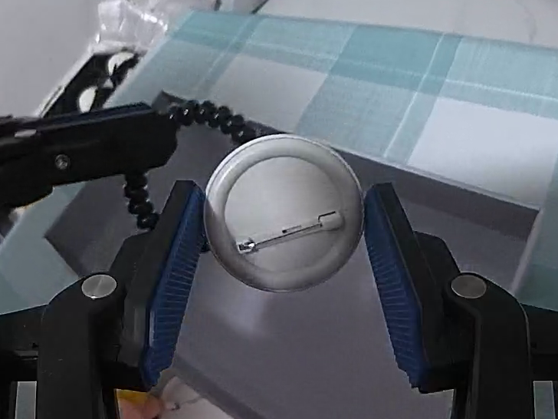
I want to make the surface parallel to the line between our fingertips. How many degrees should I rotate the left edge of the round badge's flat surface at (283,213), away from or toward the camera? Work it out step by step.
Normal (right, down, forward): [0.04, 0.06, -1.00]
Line between the fingertips: [1.00, 0.00, -0.01]
Result: Turn it away from the camera by 3°.
